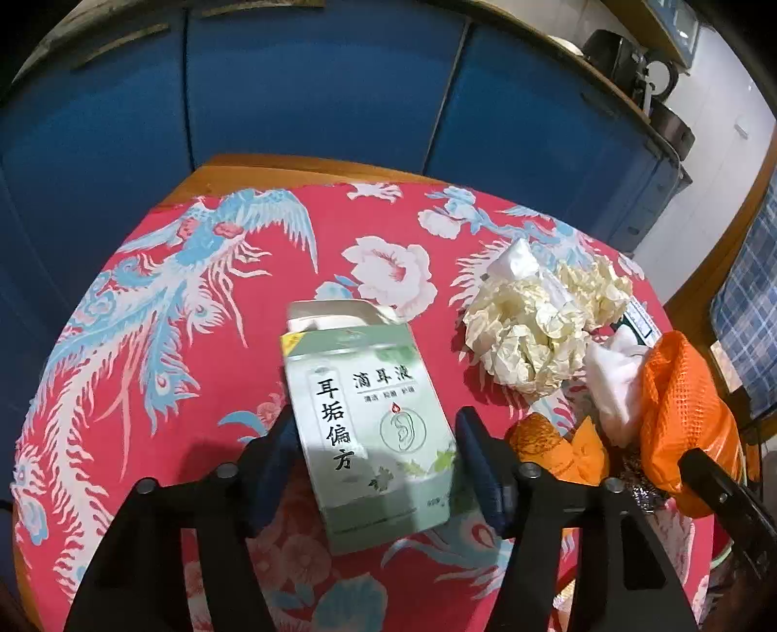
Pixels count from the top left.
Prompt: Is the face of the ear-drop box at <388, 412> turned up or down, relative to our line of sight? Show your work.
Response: Normal (right, down, forward): [0.27, -0.55, -0.79]
Result: up

